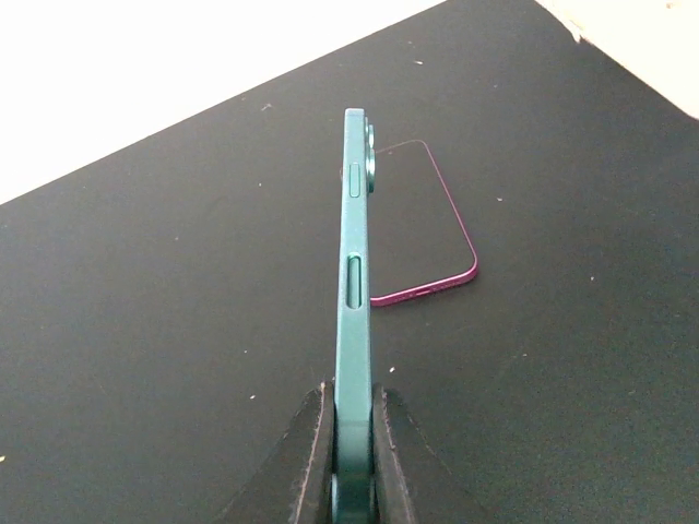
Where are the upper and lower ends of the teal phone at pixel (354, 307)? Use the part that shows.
(358, 109) and (349, 521)
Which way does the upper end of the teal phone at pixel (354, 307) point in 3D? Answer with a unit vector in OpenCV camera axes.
[0.02, -0.73, 0.68]
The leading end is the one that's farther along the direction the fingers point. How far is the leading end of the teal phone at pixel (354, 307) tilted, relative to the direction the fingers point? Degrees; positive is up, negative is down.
22
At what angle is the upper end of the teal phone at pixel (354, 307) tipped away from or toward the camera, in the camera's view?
47 degrees away.
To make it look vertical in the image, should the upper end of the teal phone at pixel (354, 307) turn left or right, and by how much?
Turn it 1 degree left.
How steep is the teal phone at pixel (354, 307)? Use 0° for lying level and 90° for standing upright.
1 degree.
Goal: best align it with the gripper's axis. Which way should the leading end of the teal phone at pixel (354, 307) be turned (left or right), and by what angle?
Turn it 1 degree left.
